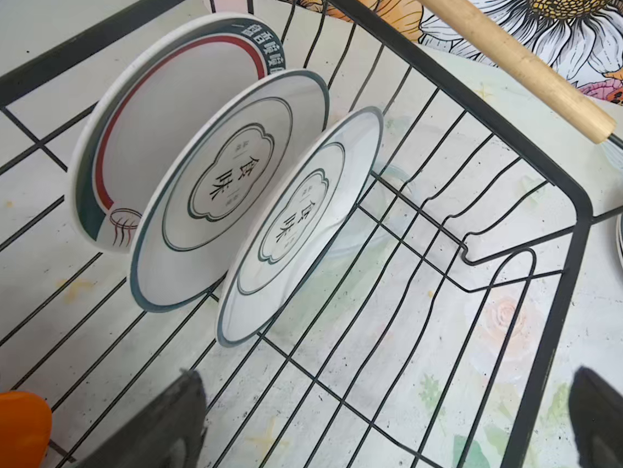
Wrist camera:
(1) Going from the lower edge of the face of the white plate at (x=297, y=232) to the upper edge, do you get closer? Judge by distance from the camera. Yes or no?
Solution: yes
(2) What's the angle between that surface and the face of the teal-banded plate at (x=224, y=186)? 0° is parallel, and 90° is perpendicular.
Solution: 8°
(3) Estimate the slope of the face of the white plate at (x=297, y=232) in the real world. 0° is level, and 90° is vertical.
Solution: 75°
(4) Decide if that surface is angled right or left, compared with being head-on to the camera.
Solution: right
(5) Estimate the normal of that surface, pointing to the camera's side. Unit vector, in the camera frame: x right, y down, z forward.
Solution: [0.78, 0.52, -0.35]
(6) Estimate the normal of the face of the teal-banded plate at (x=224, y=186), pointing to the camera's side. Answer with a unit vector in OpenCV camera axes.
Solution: [0.80, 0.56, -0.21]
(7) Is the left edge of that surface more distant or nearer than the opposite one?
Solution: nearer
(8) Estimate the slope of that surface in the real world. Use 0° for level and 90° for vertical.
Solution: 83°
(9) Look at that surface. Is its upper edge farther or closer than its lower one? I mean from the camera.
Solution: closer
